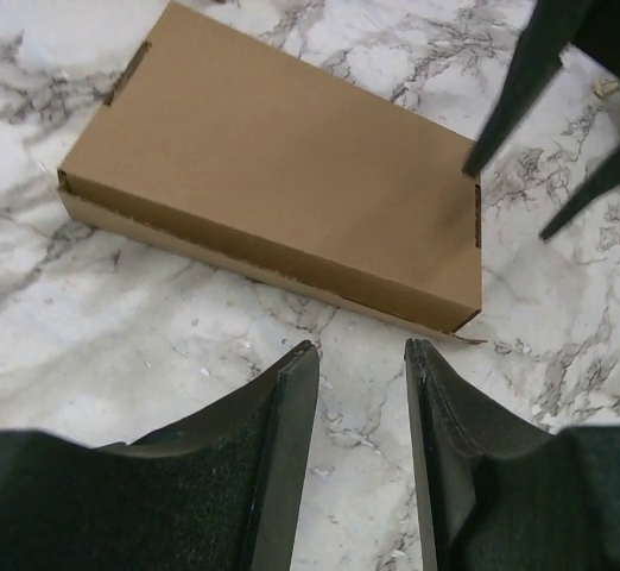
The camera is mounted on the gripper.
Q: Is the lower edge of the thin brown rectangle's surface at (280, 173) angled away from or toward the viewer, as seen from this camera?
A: toward the viewer
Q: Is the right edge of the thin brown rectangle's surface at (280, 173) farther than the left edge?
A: yes
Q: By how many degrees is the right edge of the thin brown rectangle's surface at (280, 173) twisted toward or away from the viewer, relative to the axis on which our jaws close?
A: away from the viewer by 23°
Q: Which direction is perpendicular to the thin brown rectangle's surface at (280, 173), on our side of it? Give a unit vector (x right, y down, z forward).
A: [0.27, -0.42, -0.86]
